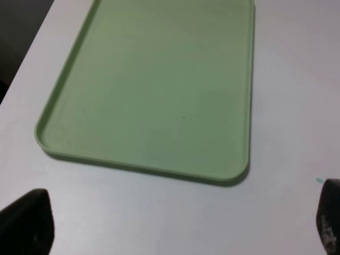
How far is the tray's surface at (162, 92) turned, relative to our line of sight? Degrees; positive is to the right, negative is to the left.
2
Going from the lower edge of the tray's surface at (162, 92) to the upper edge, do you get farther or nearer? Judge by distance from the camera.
farther
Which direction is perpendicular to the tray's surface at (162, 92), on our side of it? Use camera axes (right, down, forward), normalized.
x=0.04, y=-0.54, z=-0.84
